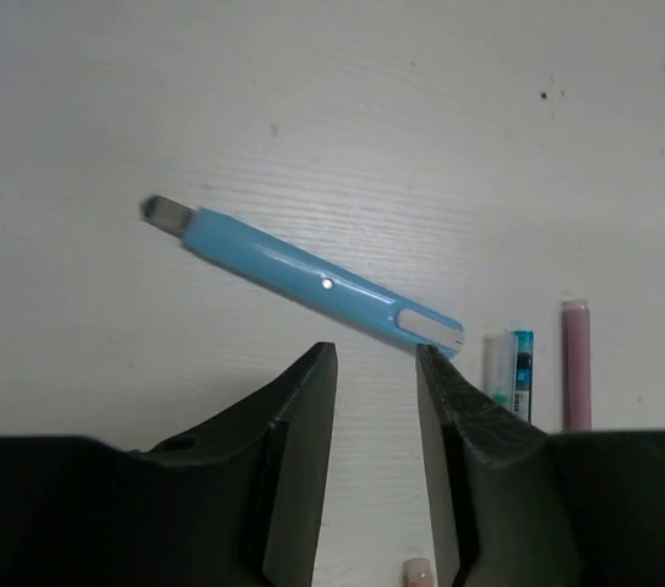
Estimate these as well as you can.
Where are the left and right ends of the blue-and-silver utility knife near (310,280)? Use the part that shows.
(141,205) and (461,346)
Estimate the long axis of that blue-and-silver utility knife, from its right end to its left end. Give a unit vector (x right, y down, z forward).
(-0.90, -0.40, -0.17)
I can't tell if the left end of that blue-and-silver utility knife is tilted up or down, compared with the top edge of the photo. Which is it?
up
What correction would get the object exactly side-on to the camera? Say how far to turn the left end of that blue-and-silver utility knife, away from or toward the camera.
turn it 8° away from the camera
